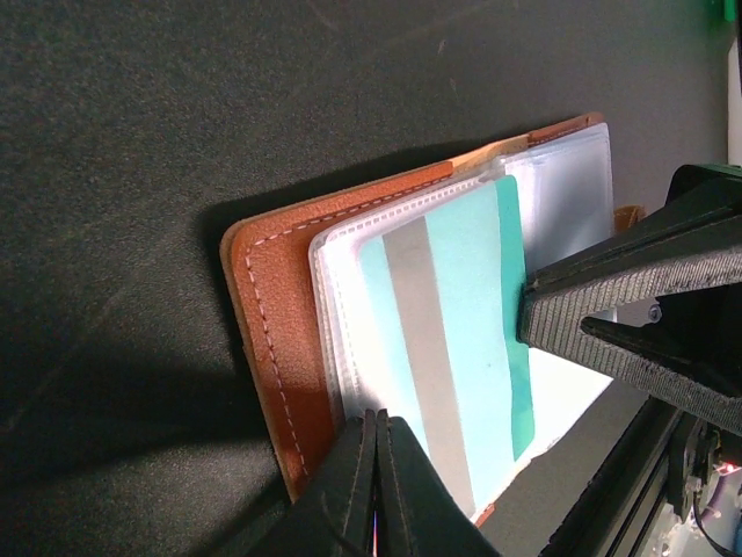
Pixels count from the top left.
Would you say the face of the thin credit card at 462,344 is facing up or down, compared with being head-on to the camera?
Down.

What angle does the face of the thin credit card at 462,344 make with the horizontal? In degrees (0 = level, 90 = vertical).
2°.

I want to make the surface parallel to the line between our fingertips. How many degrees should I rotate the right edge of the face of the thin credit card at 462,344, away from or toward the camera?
Turn it 43° toward the camera.

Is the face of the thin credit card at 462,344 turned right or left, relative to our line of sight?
Right.

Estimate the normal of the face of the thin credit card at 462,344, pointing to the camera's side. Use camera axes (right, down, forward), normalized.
x=0.67, y=0.10, z=-0.74

